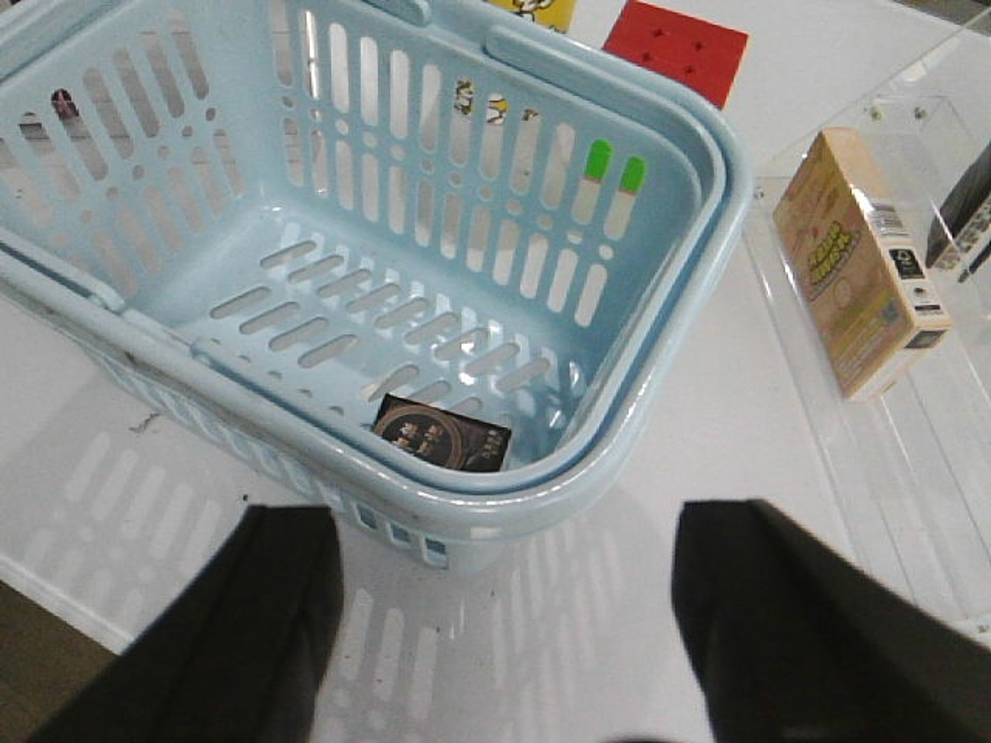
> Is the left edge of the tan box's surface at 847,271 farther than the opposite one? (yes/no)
Yes.
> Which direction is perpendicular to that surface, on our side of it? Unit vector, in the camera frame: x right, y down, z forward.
(-0.99, 0.04, -0.14)
